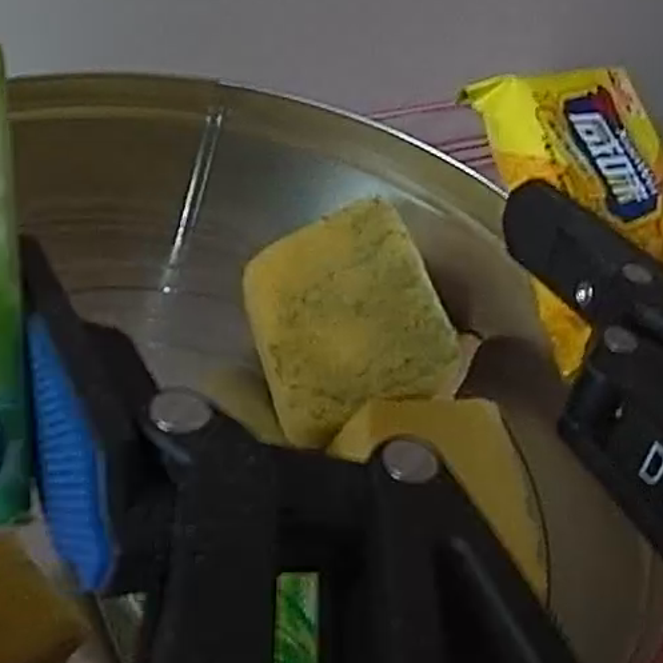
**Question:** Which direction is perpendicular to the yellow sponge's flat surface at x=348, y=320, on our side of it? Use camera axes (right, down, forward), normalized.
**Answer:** x=0.05, y=-0.47, z=-0.88

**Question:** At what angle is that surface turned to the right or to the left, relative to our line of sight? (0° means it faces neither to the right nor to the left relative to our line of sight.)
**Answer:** 4 degrees right.

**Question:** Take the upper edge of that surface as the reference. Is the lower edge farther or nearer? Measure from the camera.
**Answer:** Nearer.

